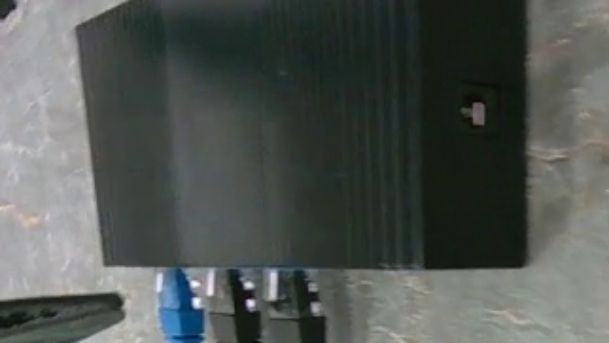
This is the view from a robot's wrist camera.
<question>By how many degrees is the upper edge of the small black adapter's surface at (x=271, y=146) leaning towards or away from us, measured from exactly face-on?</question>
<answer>Away by 3°</answer>
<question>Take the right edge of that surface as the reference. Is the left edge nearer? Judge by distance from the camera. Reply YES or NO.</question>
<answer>NO</answer>
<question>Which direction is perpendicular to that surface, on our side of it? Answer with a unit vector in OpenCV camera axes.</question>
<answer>(-0.82, -0.02, -0.57)</answer>
